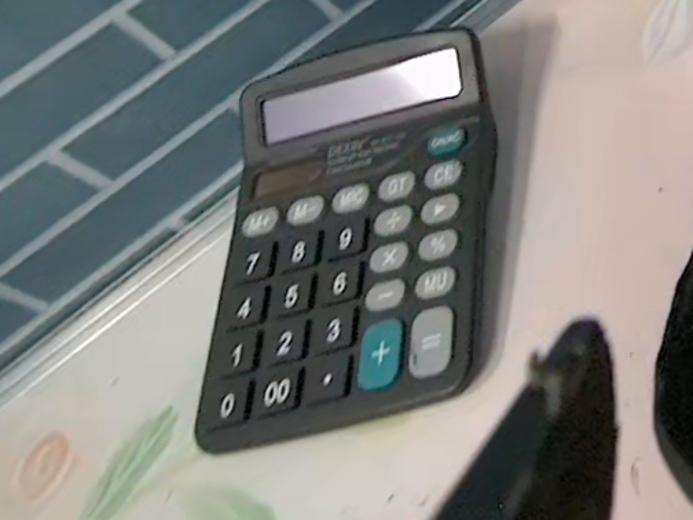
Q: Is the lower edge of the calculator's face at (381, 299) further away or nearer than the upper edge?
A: Nearer
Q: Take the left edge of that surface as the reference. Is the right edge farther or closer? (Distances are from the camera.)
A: Closer
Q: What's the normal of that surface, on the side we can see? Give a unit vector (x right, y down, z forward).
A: (-0.54, -0.25, -0.80)
